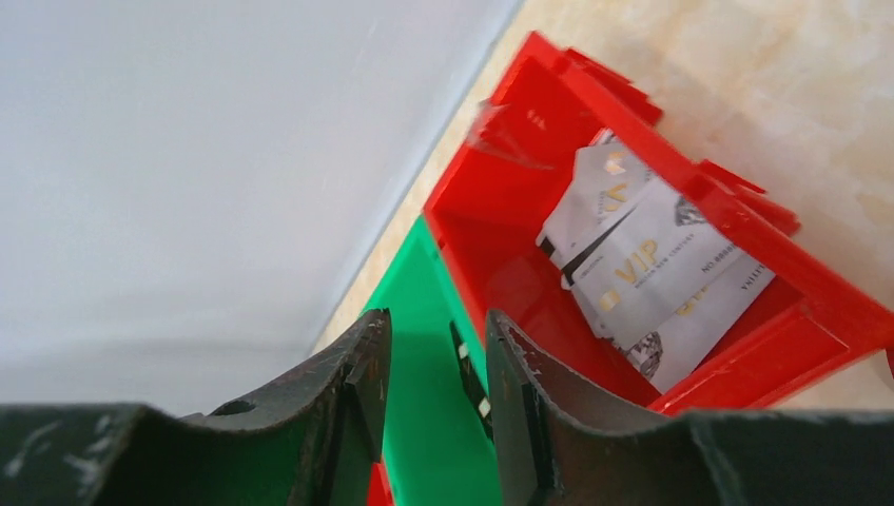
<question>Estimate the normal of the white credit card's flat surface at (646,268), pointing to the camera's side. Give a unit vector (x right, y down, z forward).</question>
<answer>[-0.80, -0.10, -0.58]</answer>
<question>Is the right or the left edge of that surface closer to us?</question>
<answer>the right edge</answer>
